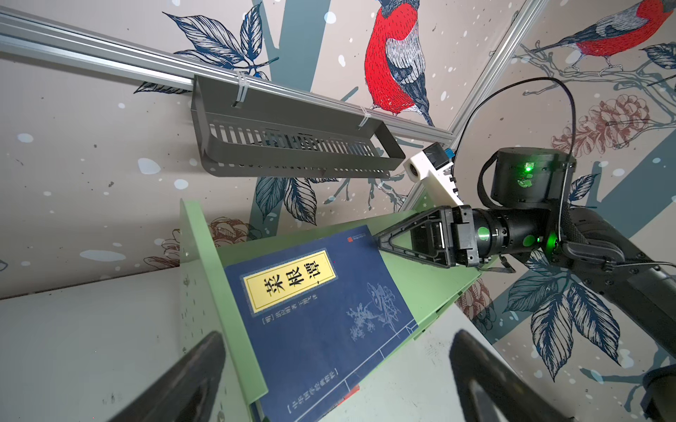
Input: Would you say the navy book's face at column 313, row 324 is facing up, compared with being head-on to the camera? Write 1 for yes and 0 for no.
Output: 1
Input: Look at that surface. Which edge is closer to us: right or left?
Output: left
